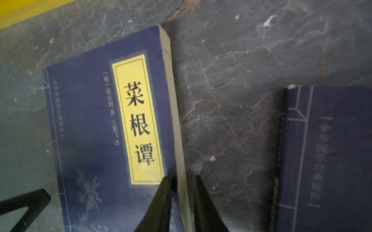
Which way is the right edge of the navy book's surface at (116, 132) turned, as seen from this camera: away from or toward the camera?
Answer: toward
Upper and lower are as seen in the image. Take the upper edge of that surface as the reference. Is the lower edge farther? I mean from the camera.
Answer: yes
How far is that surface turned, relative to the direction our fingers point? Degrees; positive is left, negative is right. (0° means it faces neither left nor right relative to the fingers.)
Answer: 18
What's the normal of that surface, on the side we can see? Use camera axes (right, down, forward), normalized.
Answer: [-0.26, 0.10, -0.96]
